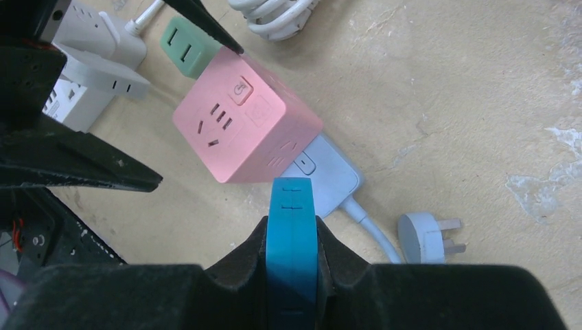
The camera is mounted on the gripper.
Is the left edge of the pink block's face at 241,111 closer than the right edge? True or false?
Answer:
False
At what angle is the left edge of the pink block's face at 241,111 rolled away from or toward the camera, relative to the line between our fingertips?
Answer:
23° away from the camera
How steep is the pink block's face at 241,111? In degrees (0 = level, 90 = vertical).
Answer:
1°
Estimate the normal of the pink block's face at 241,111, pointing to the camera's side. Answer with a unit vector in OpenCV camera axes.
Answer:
[-0.41, -0.02, -0.91]
